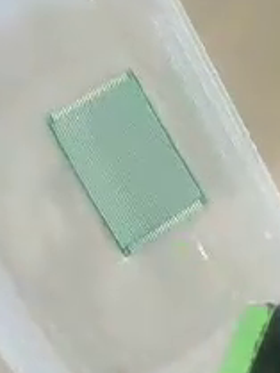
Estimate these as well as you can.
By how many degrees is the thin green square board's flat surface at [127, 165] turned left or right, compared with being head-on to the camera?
right by 5°
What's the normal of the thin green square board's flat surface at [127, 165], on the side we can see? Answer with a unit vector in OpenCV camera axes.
[0.11, -0.01, -0.99]
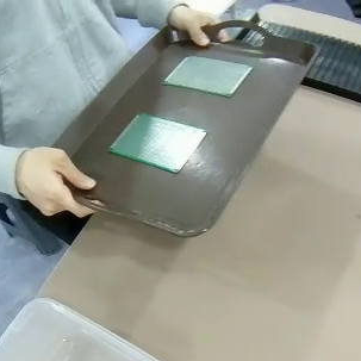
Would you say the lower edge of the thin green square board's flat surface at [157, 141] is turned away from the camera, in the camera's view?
no
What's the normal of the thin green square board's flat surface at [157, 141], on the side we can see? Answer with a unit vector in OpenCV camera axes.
[-0.21, -0.62, -0.75]
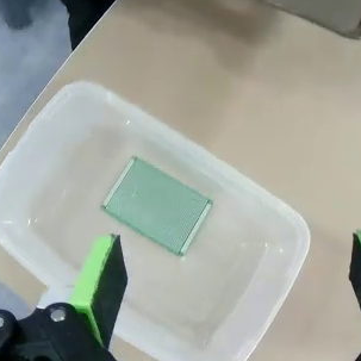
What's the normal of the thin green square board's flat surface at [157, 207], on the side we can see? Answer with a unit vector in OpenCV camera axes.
[0.02, -0.18, -0.98]
